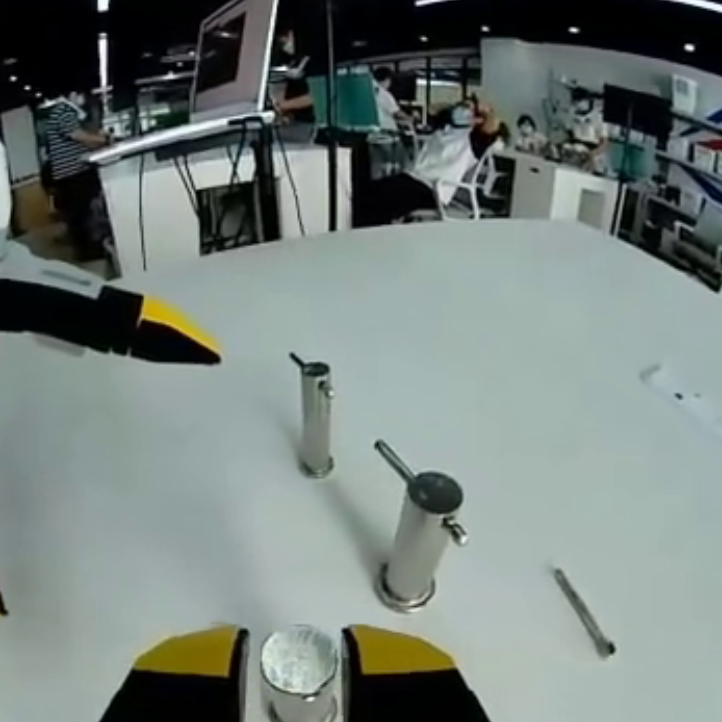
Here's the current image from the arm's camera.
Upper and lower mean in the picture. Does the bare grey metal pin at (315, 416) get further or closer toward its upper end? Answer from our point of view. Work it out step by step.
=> Ends: upper (316, 354); lower (315, 477)
Axis, lower to upper (right, down, forward): x=0.06, y=-0.86, z=-0.51
Result: Closer.
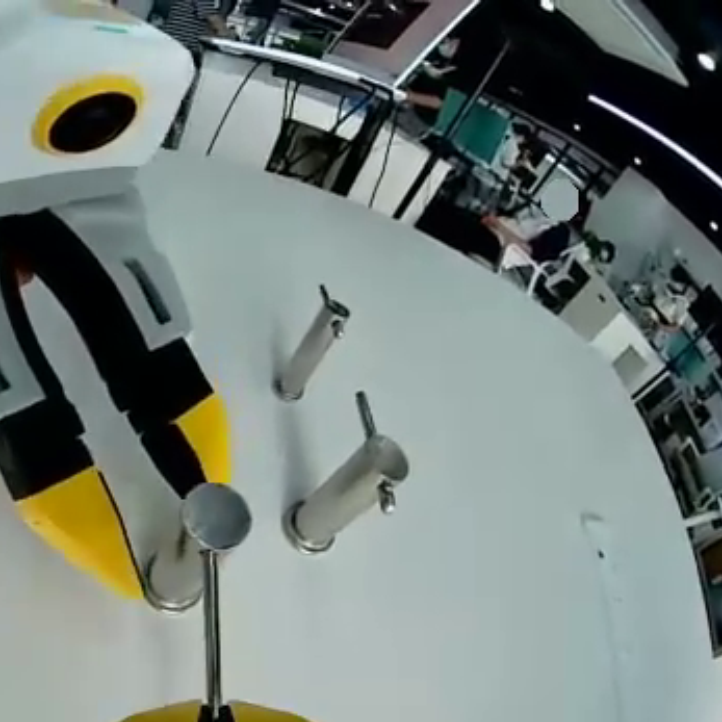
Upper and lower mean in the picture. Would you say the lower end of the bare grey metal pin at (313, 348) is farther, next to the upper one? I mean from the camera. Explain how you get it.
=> Ends: lower (281, 399); upper (344, 298)
Axis, upper to lower (right, down, forward): x=-0.51, y=0.68, z=0.53
Result: Yes.
